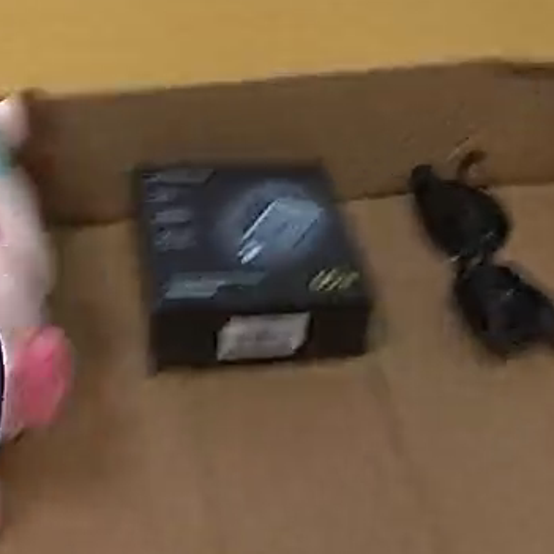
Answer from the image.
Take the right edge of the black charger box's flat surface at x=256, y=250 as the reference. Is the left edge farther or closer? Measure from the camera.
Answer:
Closer.
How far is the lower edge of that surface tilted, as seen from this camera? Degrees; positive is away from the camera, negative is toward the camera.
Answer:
-47
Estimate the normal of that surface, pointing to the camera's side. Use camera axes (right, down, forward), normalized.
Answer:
[0.13, -0.71, -0.70]
